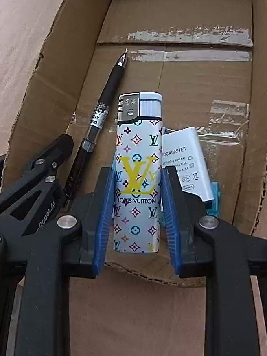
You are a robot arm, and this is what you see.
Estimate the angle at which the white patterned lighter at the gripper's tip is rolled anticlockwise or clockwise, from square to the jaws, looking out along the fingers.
clockwise by 2°
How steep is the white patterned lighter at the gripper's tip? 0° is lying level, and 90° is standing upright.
3°
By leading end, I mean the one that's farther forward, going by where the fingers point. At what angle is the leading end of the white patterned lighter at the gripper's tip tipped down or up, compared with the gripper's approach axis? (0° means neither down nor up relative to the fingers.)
up by 58°
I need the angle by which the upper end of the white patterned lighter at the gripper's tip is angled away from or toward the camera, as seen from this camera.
away by 3°
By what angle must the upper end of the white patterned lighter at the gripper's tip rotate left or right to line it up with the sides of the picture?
turn it left by 1°
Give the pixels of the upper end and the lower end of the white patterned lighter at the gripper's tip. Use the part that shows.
(140,91) and (136,253)
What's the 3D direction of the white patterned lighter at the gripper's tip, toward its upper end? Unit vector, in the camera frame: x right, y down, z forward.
[0.03, -1.00, 0.02]
